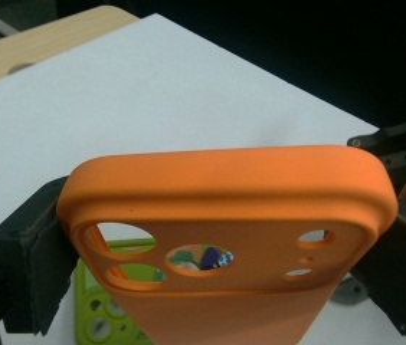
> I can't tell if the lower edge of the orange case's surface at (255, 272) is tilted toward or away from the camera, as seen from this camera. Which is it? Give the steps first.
Normal (right, down, forward): [0.02, 0.74, -0.67]
Result: away
